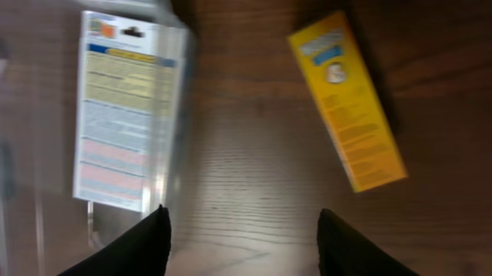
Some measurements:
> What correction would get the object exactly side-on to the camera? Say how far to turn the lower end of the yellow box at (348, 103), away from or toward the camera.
turn it 12° toward the camera
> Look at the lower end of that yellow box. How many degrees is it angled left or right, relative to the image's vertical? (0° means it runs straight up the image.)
24° right
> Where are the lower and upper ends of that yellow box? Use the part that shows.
(383, 185) and (312, 23)
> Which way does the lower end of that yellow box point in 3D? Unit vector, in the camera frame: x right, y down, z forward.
(0.45, 0.88, 0.15)
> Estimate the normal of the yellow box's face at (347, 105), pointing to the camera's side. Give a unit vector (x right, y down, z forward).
(-0.15, 0.24, -0.96)
